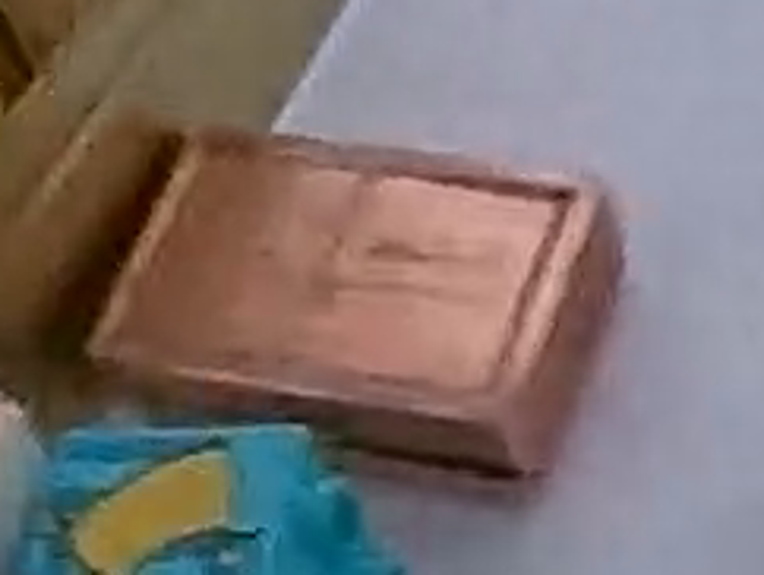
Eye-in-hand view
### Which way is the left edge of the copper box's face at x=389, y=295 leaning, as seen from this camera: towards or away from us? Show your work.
Normal (right, down, forward): x=-0.34, y=-0.63, z=-0.70
Result: Away.

